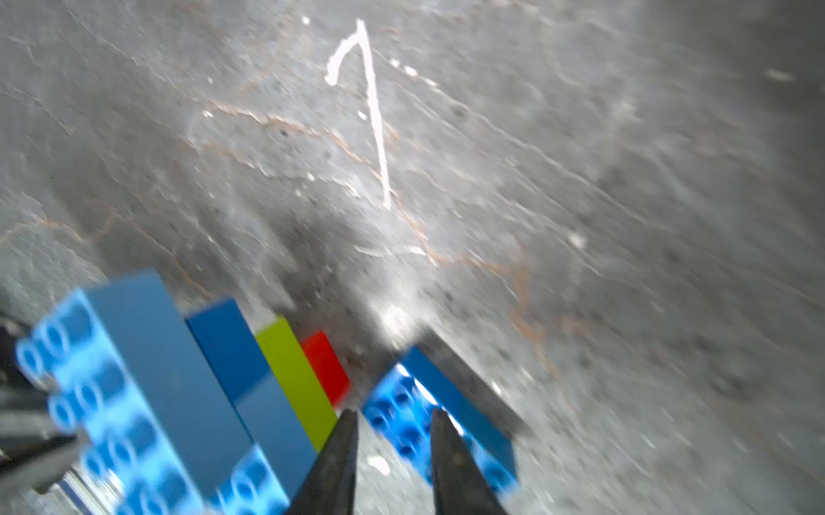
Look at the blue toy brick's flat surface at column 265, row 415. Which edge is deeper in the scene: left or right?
The right edge.
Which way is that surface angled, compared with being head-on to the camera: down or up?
Up.
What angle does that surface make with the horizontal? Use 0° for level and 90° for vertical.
88°.
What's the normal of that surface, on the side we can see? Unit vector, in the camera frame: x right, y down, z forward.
(0.80, -0.51, -0.32)
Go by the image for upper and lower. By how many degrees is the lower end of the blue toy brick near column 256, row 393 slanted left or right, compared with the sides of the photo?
29° right.
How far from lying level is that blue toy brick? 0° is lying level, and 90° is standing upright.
4°.
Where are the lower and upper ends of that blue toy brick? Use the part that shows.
column 306, row 484 and column 209, row 306
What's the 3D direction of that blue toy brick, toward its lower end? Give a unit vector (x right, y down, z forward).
(0.52, 0.85, -0.01)
